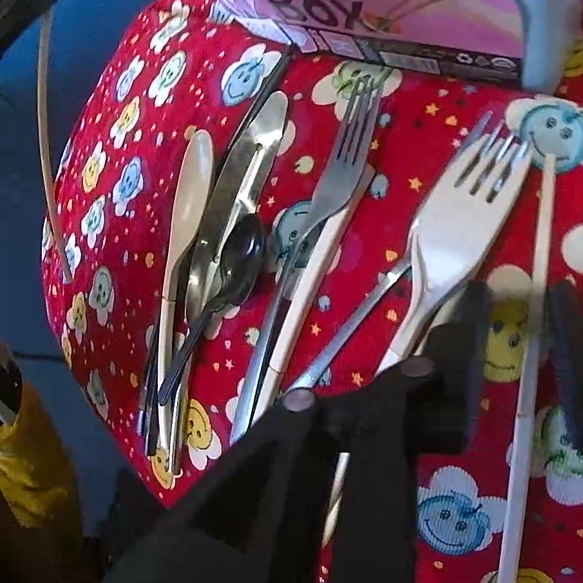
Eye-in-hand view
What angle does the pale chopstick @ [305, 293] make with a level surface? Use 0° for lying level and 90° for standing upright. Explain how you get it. Ends: lower [256, 425]; upper [369, 166]
Axis, upper to lower (right, down, forward): [-0.42, 0.88, 0.23]
Up: [-0.59, -0.05, -0.81]
Result: 1 deg
